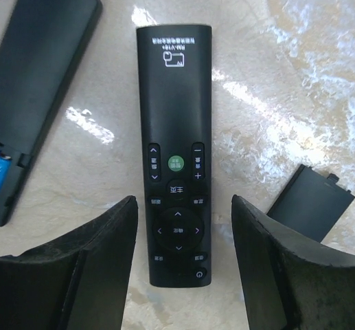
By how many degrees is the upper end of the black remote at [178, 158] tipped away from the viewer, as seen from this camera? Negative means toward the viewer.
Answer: -12
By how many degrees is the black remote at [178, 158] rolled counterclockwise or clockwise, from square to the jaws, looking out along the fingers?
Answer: 1 degree CCW
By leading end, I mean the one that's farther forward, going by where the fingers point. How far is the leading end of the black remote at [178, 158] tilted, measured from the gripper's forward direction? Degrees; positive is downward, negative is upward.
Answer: -52
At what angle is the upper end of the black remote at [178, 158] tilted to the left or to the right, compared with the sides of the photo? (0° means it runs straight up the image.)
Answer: 1 degree left
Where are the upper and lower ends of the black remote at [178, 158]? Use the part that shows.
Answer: [175, 24] and [181, 287]
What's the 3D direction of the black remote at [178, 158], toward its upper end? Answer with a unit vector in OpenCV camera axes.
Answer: [-0.03, -0.98, -0.20]
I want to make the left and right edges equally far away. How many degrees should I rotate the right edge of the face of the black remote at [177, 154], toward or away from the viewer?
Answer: turn it 3 degrees away from the viewer
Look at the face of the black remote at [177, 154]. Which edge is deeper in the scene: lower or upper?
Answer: lower
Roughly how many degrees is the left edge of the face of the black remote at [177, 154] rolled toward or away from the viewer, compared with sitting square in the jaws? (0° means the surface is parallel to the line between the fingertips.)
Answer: 1 degree away
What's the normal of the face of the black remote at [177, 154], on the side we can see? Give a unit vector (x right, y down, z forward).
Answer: [-0.06, 0.21, -0.98]
